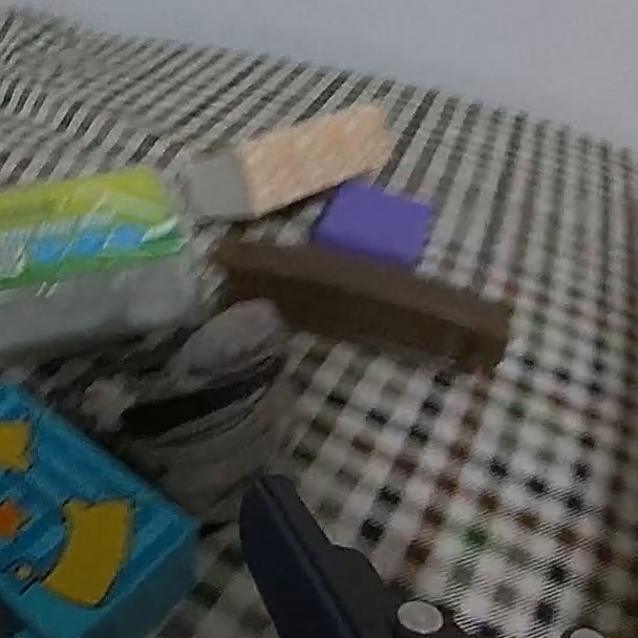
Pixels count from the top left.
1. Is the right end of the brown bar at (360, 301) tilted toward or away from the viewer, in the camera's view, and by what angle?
toward the viewer by 3°
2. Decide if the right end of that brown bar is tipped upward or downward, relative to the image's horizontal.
downward
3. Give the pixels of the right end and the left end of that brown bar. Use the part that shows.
(505, 348) and (212, 257)
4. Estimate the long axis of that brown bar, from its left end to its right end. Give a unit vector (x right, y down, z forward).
[0.95, 0.29, -0.11]
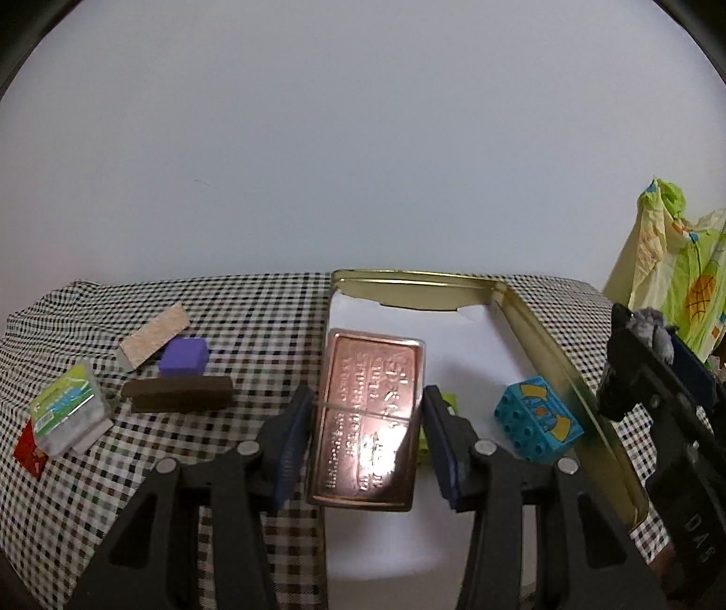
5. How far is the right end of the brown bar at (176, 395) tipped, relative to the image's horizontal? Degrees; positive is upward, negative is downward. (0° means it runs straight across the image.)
2
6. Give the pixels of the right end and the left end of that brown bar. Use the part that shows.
(233, 392) and (121, 396)
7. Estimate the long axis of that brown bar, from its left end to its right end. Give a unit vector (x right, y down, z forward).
[0.95, -0.06, 0.30]
